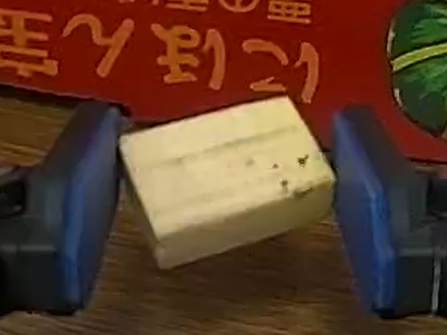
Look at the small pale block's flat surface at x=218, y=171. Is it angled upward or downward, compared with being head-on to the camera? Upward.
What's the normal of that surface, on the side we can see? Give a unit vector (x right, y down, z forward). [-0.03, -0.61, -0.79]
